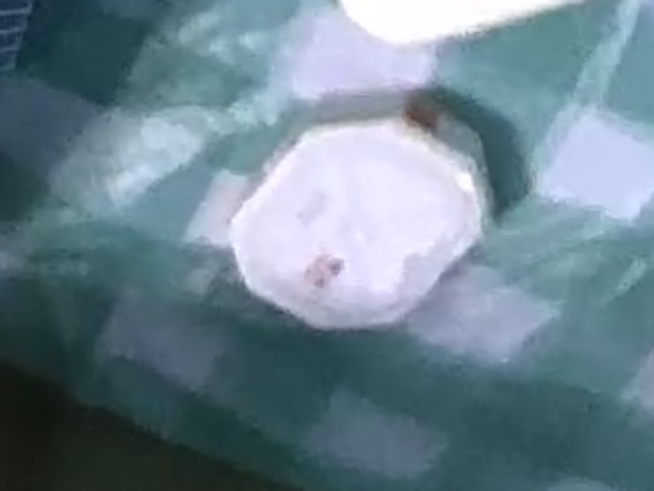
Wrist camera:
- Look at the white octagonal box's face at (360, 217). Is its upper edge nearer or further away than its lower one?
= Nearer.
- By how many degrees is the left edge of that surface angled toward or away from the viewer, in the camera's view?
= 7° away from the viewer.
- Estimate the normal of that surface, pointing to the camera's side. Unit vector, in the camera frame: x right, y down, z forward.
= [-0.13, 0.53, -0.84]
